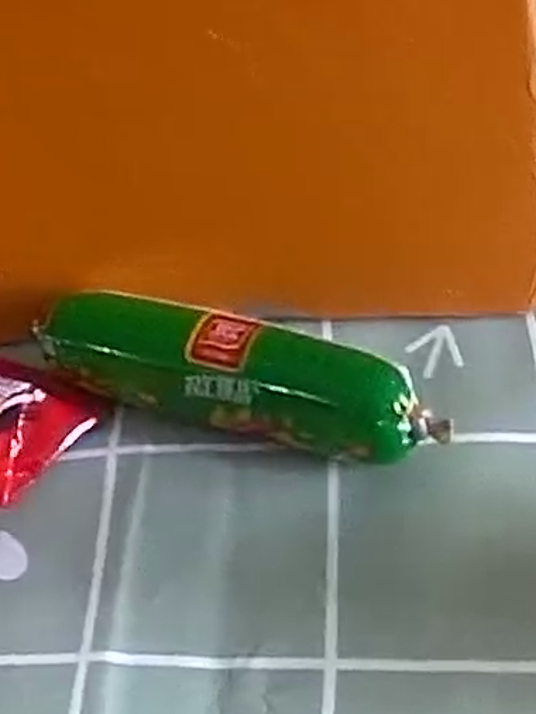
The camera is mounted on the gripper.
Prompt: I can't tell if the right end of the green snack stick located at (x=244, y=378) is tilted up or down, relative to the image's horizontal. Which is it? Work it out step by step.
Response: Ends: right (x=448, y=437); left (x=36, y=330)
Result: Down.

